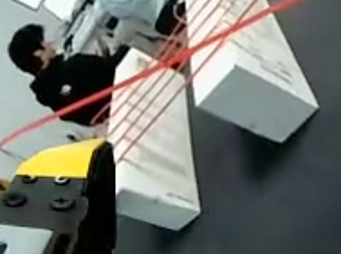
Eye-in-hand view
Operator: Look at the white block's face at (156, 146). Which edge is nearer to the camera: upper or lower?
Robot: lower
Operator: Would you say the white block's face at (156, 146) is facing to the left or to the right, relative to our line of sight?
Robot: right
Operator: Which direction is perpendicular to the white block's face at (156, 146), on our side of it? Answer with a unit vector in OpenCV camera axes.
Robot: [0.53, -0.59, -0.61]
